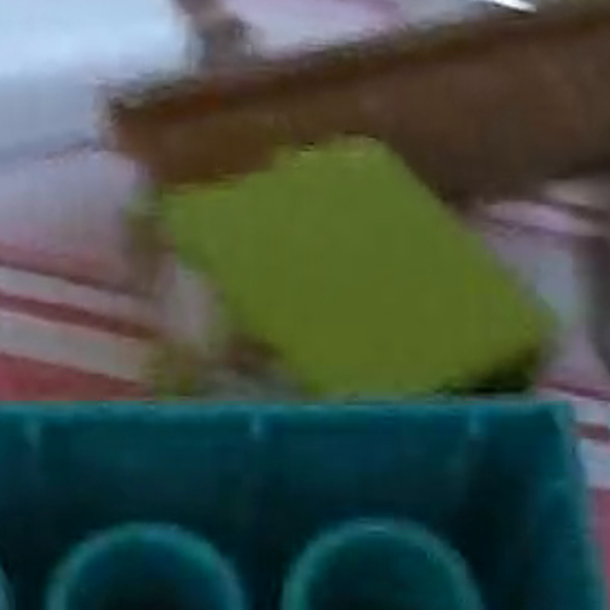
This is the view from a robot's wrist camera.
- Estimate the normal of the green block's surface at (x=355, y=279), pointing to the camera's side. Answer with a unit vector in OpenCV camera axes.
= (0.12, -0.70, -0.70)
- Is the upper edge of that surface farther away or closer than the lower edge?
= farther away
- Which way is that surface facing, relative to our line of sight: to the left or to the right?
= to the right
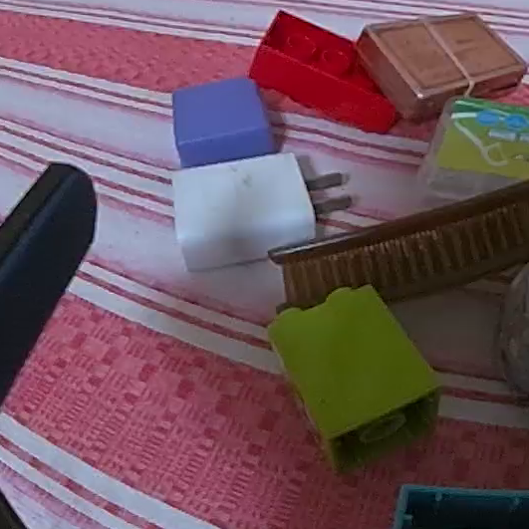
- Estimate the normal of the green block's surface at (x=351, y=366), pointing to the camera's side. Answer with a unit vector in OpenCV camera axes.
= (-0.15, -0.60, -0.79)
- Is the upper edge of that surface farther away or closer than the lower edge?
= farther away
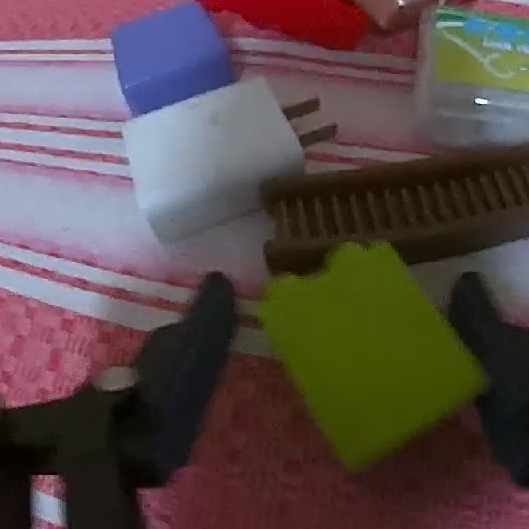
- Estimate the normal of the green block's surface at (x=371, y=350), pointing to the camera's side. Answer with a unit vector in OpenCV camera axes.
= (-0.28, -0.44, -0.85)
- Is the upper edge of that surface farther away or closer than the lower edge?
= farther away
